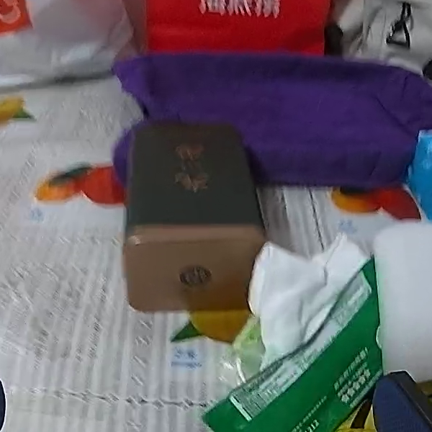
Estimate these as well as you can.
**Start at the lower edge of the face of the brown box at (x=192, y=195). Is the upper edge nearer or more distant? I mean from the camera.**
more distant

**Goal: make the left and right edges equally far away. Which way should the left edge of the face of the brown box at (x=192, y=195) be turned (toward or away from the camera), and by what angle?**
turn it 2° away from the camera

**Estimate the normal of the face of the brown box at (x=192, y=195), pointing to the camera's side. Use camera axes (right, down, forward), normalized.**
x=0.05, y=-0.74, z=-0.68

